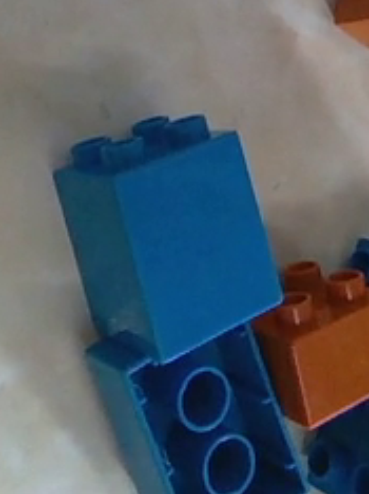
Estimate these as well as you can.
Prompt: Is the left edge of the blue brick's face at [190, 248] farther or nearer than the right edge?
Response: nearer

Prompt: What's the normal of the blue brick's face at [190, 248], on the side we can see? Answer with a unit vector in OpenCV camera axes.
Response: x=0.50, y=0.09, z=-0.86

